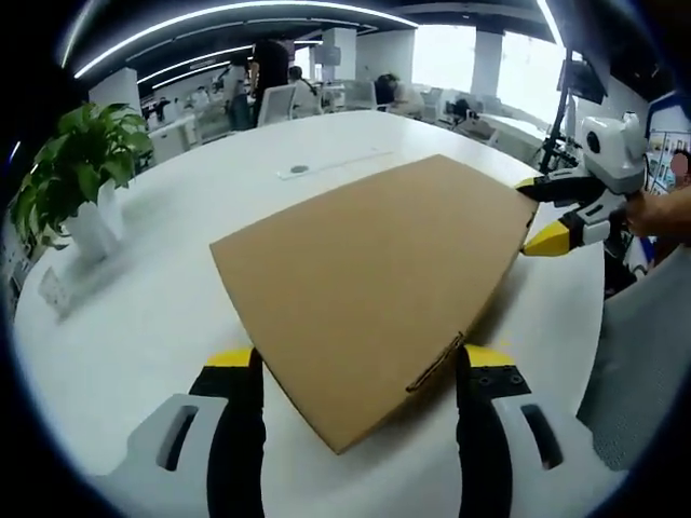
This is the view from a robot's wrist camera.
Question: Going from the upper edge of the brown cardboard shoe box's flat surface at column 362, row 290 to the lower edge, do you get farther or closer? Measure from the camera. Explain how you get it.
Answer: Normal (right, down, forward): (0.00, -0.67, -0.74)
Result: Closer.

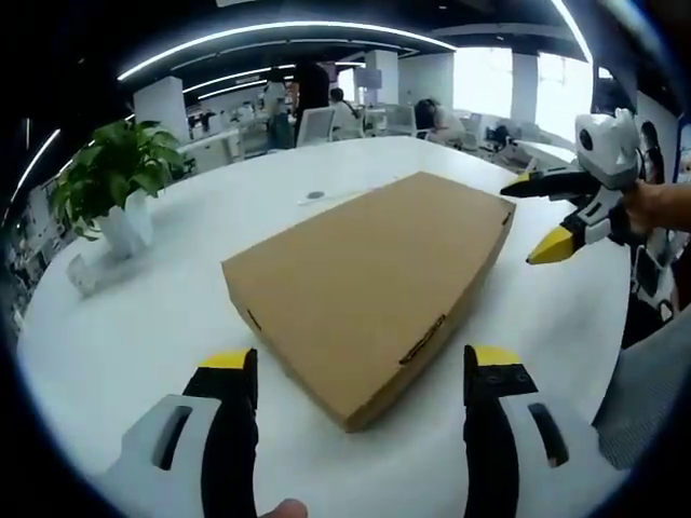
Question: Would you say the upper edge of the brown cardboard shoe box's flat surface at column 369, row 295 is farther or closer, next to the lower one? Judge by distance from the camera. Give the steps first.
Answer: Normal (right, down, forward): (-0.06, -0.76, -0.64)
Result: Farther.

